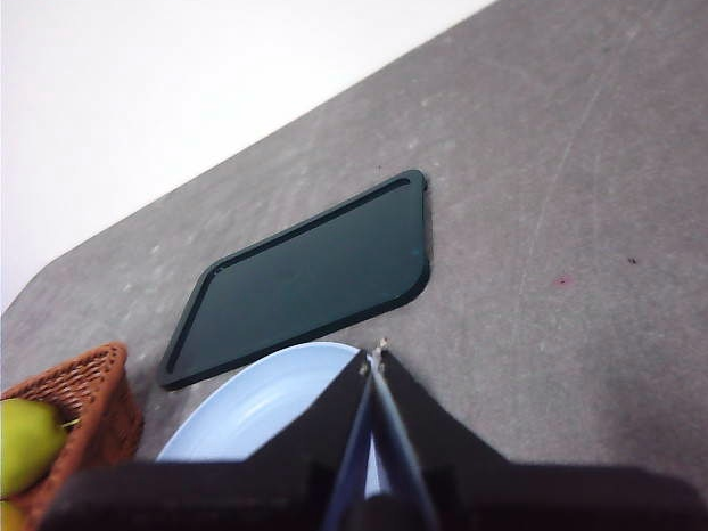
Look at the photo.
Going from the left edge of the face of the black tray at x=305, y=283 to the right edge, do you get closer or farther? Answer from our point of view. closer
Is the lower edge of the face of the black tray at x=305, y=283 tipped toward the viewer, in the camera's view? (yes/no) yes
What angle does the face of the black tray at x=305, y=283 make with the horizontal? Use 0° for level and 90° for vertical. 0 degrees
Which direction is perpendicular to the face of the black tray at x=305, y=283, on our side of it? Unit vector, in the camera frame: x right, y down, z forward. [-0.54, -0.66, -0.52]
